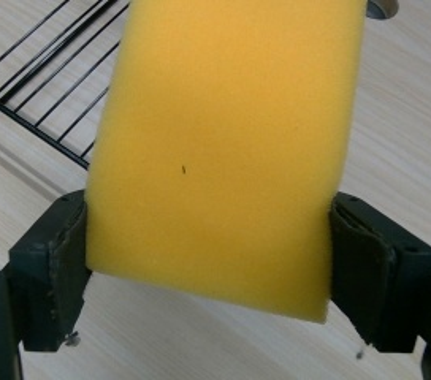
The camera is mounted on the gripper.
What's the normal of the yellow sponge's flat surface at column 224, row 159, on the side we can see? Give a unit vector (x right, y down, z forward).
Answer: x=0.08, y=-0.05, z=-1.00
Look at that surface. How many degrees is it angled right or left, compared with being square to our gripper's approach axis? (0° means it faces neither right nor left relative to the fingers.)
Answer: 2° left
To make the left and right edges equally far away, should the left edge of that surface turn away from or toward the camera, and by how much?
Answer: Turn it 6° away from the camera
